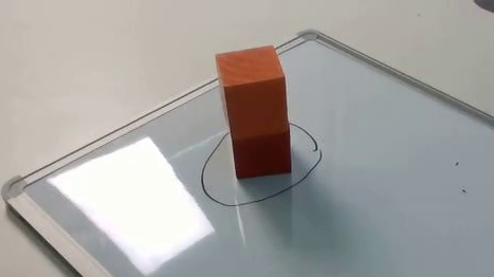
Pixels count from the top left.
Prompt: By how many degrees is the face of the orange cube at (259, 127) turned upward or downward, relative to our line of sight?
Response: 40 degrees down

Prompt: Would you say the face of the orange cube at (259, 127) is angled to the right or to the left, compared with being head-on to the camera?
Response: right

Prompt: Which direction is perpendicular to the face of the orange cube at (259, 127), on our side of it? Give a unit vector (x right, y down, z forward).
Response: [0.14, 0.64, -0.75]

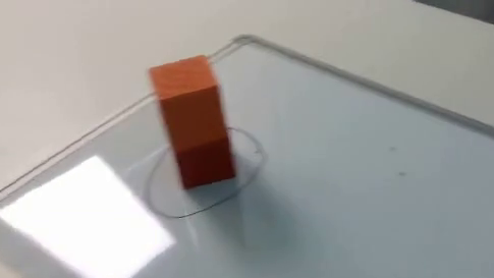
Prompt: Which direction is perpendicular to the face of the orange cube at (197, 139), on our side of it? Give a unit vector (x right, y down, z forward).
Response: [0.27, 0.62, -0.74]

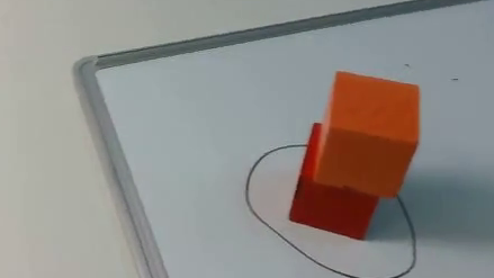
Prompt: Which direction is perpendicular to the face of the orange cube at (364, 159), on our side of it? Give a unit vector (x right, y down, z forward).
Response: [-0.19, 0.68, -0.71]

